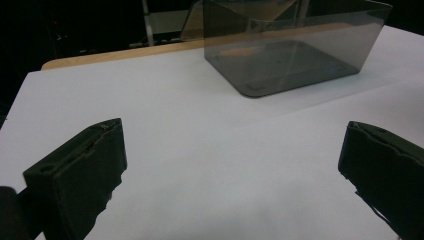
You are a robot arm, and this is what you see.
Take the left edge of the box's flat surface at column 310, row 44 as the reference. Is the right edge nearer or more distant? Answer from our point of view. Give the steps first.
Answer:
Normal (right, down, forward): (0.39, 0.59, -0.71)
Result: more distant
